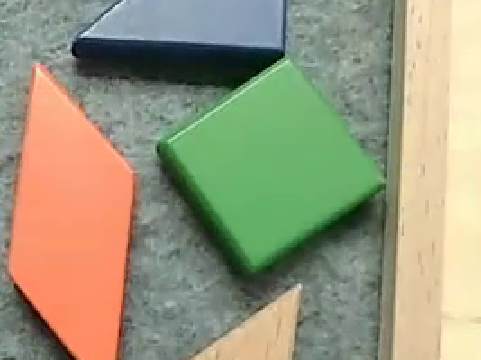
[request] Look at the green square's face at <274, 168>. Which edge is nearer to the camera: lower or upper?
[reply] lower
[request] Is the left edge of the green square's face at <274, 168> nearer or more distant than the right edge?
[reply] nearer
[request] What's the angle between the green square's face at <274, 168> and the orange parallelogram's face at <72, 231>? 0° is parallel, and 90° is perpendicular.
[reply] 1 deg
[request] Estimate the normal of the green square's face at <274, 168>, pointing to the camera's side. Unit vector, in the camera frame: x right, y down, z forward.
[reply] [0.16, -0.25, -0.95]
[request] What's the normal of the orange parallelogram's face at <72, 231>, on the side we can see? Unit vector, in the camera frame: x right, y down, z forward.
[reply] [0.15, -0.25, -0.96]
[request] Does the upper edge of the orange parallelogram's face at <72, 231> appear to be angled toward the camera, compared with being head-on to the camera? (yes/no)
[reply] no
